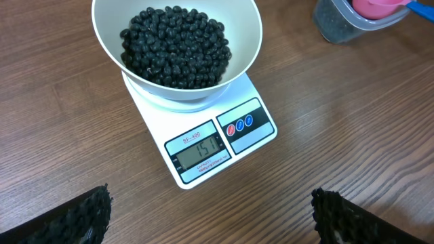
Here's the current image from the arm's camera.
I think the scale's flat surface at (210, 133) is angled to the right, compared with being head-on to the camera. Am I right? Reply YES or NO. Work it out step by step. Normal (right, down, forward): x=0.27, y=-0.18, z=-0.95
Result: YES
